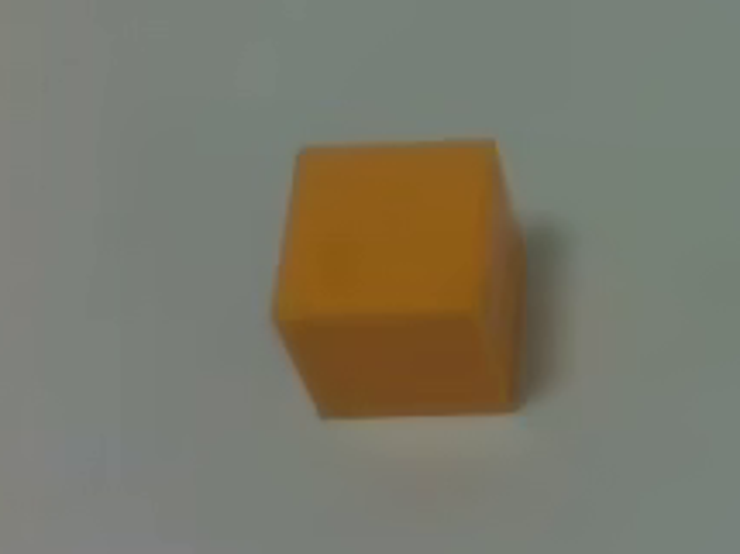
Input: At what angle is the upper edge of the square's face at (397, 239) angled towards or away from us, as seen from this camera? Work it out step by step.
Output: Normal (right, down, forward): [-0.20, -0.55, -0.81]
Result: 35 degrees away
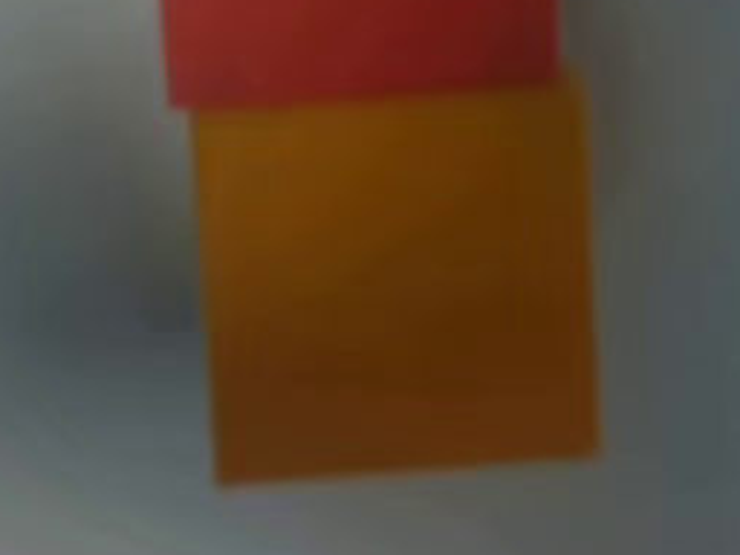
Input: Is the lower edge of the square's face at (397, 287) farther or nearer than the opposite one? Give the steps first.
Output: Normal (right, down, forward): [0.09, 0.25, -0.96]
Result: farther
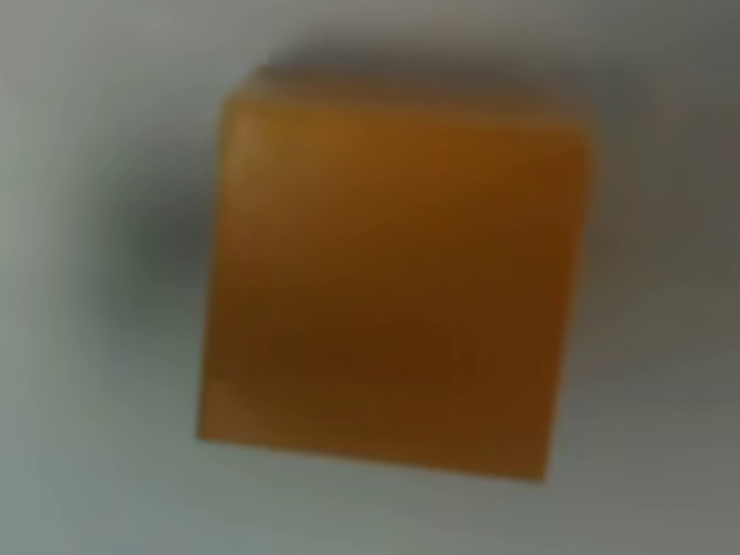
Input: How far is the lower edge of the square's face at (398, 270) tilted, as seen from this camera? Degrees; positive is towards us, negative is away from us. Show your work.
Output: Normal (right, down, forward): [0.00, 0.13, -0.99]
Result: -7
